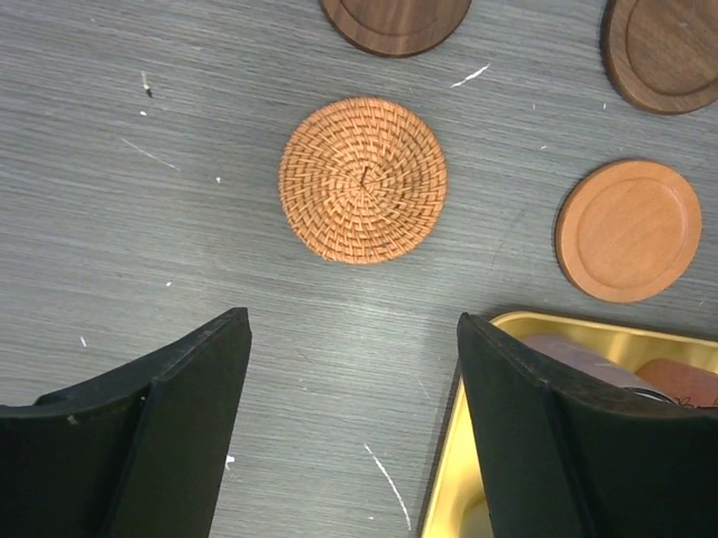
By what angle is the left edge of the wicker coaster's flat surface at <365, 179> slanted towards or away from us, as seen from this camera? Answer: 2 degrees towards us
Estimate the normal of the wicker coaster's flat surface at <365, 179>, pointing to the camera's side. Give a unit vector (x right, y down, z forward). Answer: [0.02, 0.22, -0.98]
